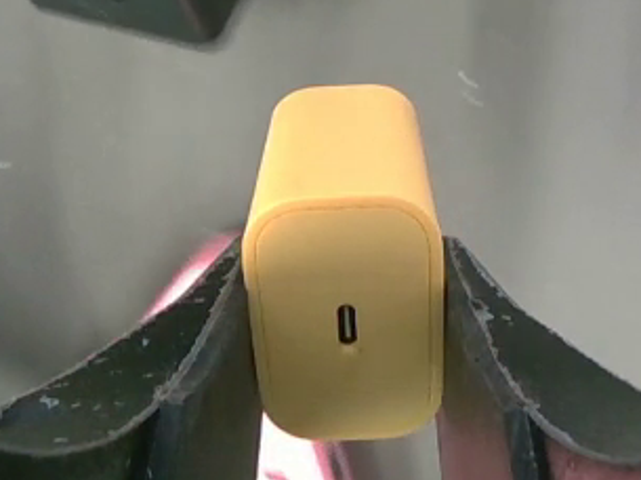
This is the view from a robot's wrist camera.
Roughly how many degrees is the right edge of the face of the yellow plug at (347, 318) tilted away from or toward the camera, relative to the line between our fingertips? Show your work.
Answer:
Normal (right, down, forward): [-0.01, 0.50, -0.87]
Line between the fingertips: [1.00, 0.01, -0.05]
Result: Away from the camera by 2°
